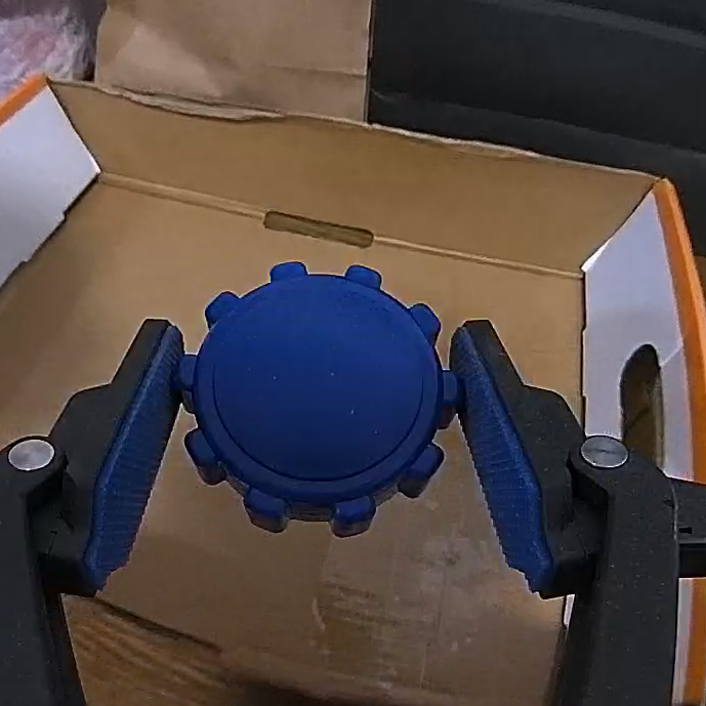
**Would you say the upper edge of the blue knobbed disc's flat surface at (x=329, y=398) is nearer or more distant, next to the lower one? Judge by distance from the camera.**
more distant

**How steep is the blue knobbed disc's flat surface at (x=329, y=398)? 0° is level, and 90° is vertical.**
15°

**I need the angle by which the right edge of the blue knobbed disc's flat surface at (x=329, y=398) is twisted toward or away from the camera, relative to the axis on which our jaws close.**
away by 1°

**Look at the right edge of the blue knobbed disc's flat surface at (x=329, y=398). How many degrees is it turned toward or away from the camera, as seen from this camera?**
away by 2°

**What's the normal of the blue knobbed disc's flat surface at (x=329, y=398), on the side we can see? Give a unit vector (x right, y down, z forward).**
x=0.06, y=-0.36, z=-0.93

